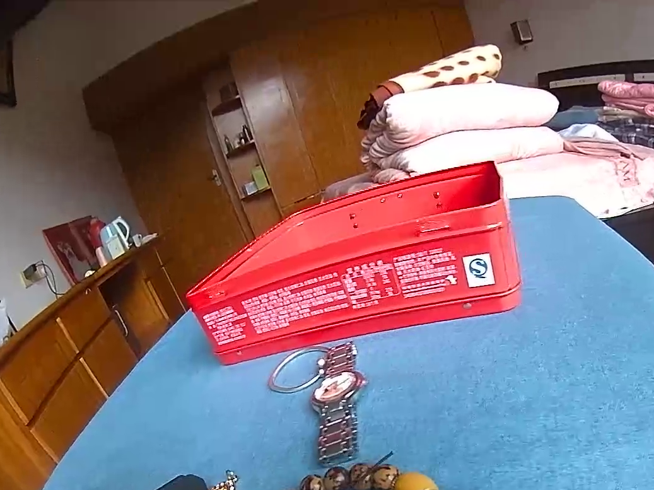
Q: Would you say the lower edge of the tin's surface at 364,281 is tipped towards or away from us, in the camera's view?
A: away from us
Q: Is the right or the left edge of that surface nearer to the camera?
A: the right edge
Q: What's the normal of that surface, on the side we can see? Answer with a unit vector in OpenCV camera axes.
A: x=-0.35, y=0.32, z=-0.88
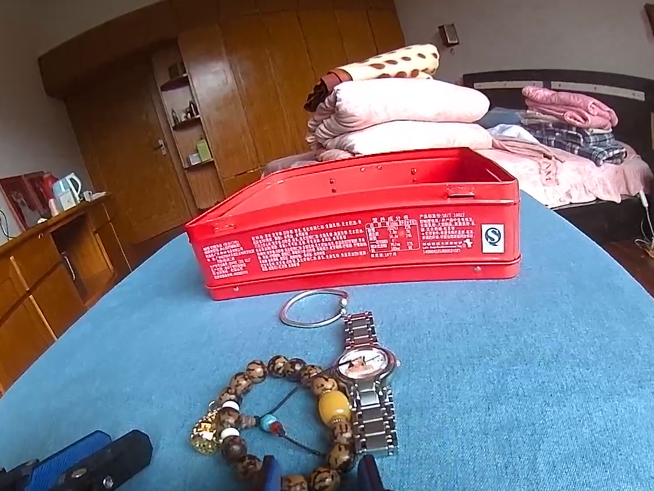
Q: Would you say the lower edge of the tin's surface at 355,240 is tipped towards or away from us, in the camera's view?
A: away from us
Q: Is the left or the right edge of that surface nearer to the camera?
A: the right edge
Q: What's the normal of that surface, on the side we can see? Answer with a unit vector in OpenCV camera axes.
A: x=-0.21, y=0.36, z=-0.91
